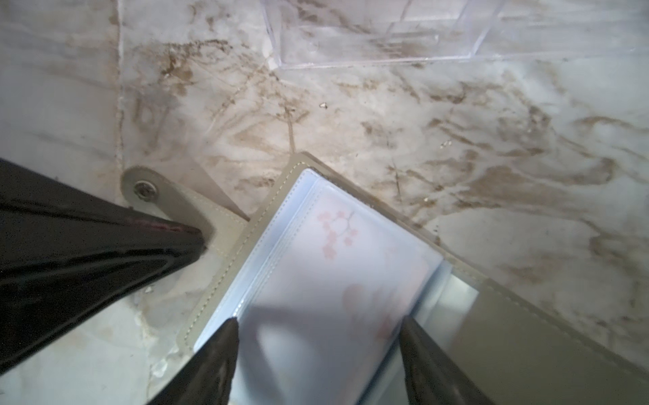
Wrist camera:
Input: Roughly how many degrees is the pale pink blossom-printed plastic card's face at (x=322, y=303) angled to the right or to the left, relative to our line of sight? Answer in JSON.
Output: {"direction": "left", "degrees": 6}
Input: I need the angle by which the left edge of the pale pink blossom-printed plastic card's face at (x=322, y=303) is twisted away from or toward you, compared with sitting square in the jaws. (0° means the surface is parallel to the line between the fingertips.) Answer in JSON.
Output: {"direction": "away", "degrees": 6}
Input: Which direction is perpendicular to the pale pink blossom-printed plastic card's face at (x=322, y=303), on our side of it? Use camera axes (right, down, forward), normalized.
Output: x=-0.09, y=-0.14, z=-0.99
